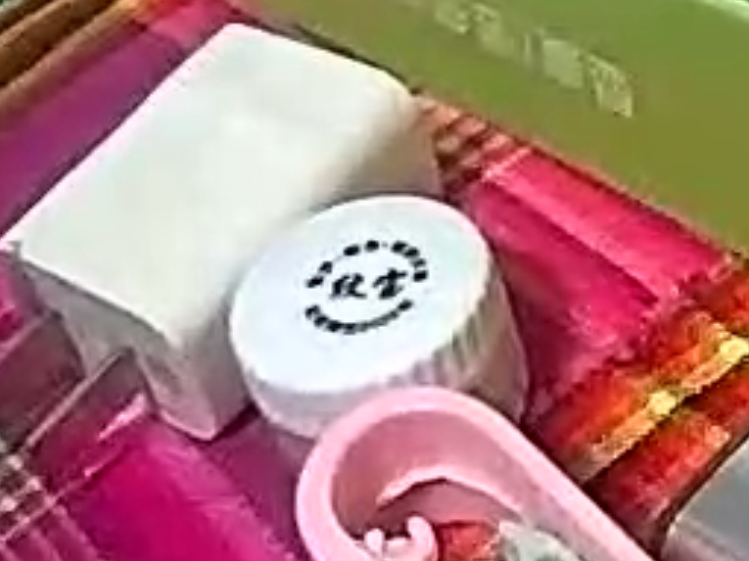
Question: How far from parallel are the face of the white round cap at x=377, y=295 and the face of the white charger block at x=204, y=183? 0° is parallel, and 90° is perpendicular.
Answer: 3 degrees

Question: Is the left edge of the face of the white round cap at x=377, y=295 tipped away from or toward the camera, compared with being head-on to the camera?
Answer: Away

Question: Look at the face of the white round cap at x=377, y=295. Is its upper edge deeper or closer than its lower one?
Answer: Deeper

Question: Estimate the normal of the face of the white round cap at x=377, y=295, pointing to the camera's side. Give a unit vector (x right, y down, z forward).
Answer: x=-0.26, y=-0.70, z=-0.66

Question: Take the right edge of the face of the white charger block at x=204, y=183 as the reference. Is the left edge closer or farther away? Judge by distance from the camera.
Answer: Farther away

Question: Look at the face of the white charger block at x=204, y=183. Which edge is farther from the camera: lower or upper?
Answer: Upper

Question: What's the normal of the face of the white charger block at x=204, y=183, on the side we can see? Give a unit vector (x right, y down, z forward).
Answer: x=-0.25, y=-0.67, z=-0.70

